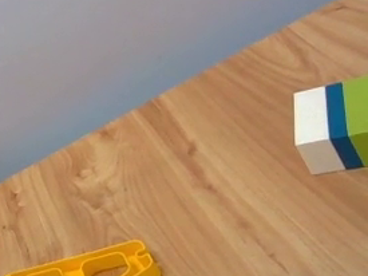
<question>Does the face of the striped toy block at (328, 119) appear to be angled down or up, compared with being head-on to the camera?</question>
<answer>up</answer>
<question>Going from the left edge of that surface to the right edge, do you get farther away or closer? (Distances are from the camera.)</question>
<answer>closer</answer>
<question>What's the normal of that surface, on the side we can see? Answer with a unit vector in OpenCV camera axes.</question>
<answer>x=-0.38, y=-0.71, z=-0.59</answer>
